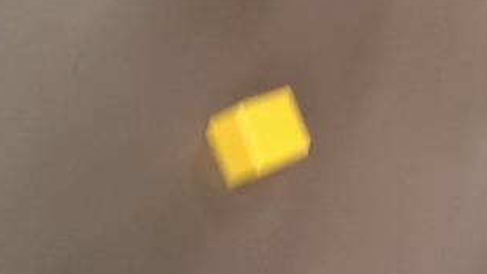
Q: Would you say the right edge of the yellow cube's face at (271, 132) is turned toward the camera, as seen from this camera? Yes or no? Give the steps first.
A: Normal (right, down, forward): (0.45, -0.15, -0.88)
Result: No.
